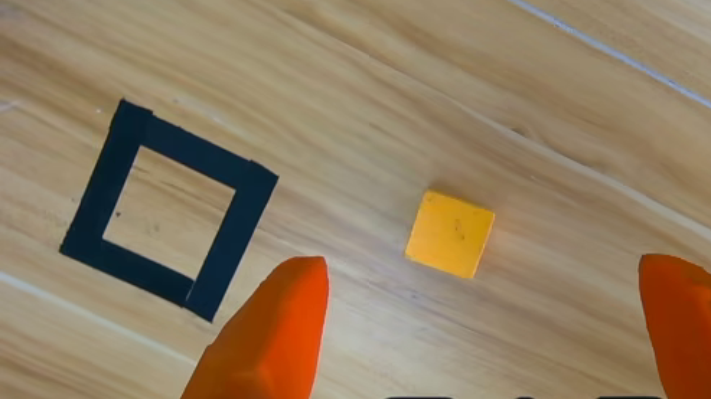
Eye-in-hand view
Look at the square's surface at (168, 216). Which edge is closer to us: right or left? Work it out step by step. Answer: Normal (right, down, forward): (-0.16, 0.07, -0.98)
Result: Right.
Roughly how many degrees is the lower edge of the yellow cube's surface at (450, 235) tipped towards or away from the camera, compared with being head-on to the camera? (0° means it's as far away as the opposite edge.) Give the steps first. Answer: Normal (right, down, forward): (-0.16, 0.07, -0.98)
Result: 8° away.
